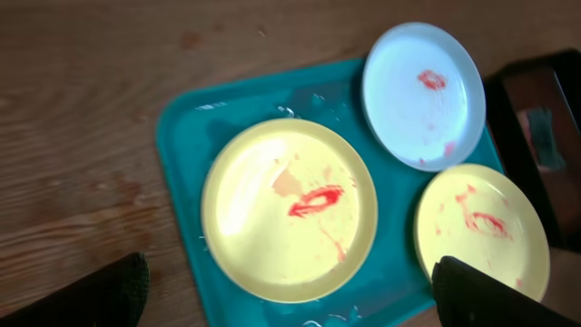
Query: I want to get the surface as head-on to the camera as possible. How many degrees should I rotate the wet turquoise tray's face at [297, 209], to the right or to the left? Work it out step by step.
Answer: Normal (right, down, forward): (0.30, -0.20, -0.93)
Result: turn it to the left by 19 degrees
